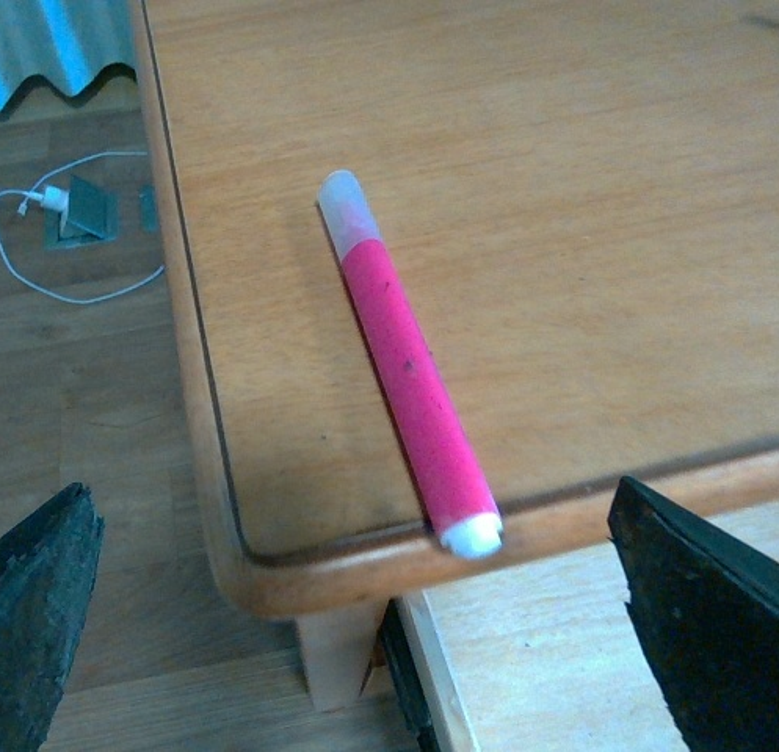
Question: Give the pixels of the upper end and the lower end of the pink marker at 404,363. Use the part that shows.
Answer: 331,173 and 477,558

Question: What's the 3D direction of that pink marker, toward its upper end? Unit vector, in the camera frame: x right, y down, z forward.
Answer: [-0.28, -0.79, 0.55]

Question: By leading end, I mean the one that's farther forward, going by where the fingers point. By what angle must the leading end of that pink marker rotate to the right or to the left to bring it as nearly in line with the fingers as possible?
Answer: turn it 12° to the right

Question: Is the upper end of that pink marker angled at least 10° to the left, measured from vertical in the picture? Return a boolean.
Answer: true

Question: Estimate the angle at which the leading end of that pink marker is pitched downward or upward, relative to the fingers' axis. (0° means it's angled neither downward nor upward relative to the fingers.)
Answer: 24° upward

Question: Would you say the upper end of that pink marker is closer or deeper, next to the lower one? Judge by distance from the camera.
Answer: deeper

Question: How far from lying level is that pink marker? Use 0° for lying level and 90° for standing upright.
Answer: 0°

